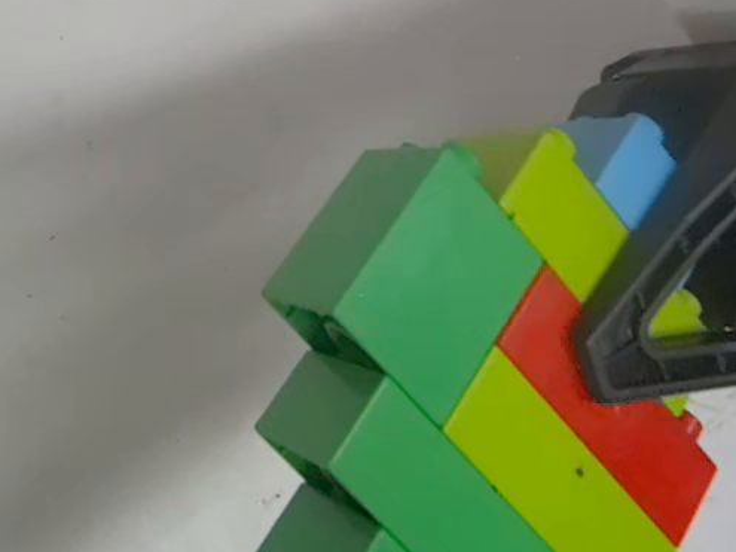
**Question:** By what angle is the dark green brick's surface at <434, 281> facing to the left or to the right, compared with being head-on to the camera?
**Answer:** right by 33 degrees

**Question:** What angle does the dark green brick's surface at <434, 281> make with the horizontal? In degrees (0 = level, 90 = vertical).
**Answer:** 30 degrees

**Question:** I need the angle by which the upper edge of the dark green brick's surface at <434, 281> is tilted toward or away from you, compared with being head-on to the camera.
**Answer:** toward by 6 degrees

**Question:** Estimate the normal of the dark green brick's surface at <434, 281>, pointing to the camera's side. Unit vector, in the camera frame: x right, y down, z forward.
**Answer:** (0.49, 0.09, -0.87)

